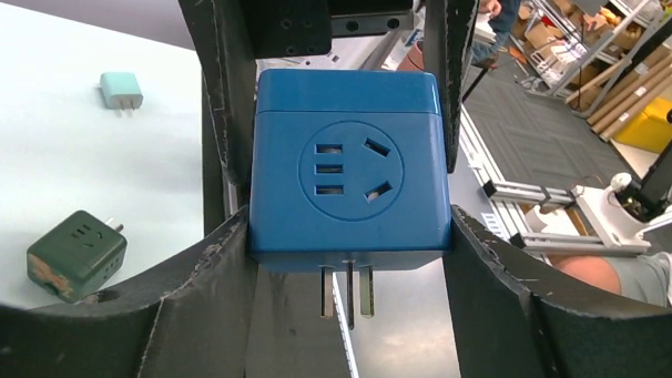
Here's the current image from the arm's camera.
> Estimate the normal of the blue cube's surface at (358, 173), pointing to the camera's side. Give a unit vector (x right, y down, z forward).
[-0.01, -0.32, -0.95]
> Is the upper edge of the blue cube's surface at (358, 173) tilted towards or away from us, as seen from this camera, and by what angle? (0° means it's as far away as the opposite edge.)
21 degrees away from us
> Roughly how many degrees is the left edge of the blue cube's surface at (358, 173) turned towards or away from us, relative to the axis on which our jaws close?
2 degrees towards us
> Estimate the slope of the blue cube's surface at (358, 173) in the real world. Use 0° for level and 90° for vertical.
34 degrees
